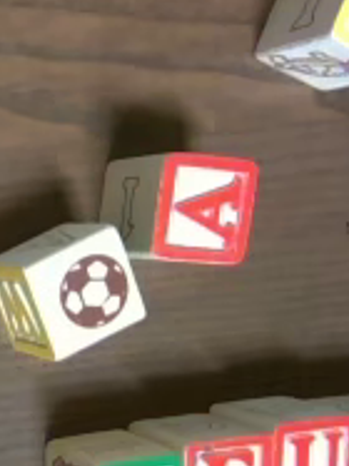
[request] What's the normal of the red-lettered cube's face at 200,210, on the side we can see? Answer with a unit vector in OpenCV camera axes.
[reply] x=0.55, y=0.02, z=-0.83
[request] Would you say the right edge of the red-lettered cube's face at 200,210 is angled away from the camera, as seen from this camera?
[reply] Yes
